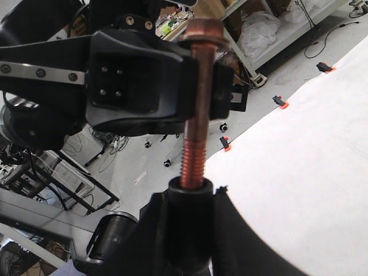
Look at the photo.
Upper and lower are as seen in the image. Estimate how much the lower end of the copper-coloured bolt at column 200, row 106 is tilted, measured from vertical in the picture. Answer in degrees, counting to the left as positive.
6
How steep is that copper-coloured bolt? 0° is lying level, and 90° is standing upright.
41°.
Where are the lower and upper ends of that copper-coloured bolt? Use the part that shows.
column 191, row 189 and column 210, row 18
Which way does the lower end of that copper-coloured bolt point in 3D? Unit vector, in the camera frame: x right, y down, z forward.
x=-0.10, y=0.98, z=0.14
